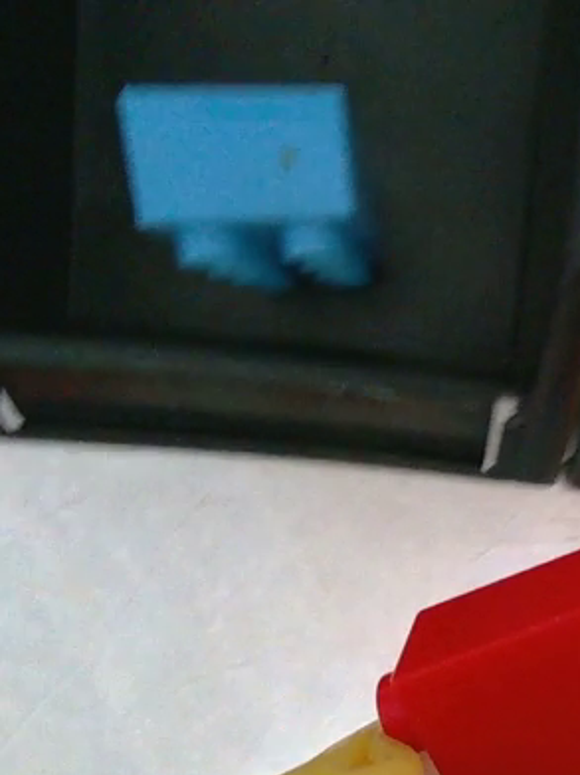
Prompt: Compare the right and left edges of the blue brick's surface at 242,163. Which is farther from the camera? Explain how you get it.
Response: Normal (right, down, forward): x=-0.17, y=0.02, z=-0.99
Result: left

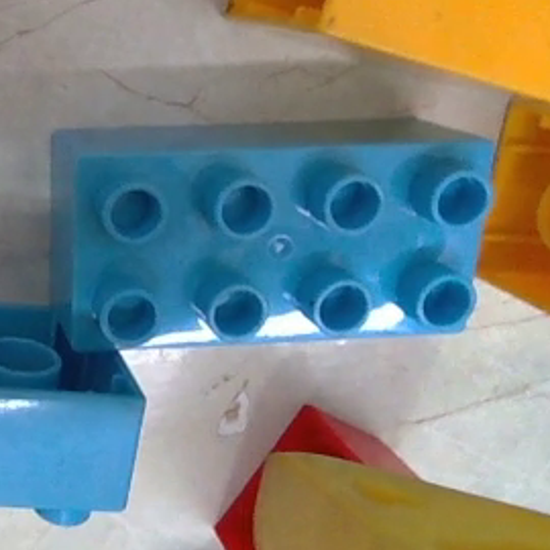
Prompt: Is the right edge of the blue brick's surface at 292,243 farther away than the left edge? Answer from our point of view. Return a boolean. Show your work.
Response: Normal (right, down, forward): x=0.43, y=0.27, z=-0.86
Result: true

